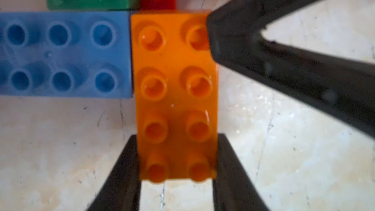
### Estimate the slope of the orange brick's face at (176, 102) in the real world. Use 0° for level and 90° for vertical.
5°

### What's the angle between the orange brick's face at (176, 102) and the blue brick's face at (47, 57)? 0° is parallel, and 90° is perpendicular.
4°

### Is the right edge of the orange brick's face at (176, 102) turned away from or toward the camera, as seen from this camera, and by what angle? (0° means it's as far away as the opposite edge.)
1° away from the camera

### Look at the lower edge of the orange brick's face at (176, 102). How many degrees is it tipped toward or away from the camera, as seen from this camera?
29° away from the camera

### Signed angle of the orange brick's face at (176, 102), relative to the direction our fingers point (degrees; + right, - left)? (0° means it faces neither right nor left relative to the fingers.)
0

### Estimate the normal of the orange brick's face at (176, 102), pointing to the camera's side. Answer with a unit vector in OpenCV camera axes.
x=0.06, y=0.50, z=-0.87

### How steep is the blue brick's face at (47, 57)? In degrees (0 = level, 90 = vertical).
2°

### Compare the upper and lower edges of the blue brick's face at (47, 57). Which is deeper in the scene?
the lower edge

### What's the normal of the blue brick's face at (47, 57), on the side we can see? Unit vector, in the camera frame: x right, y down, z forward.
x=0.02, y=0.46, z=-0.89

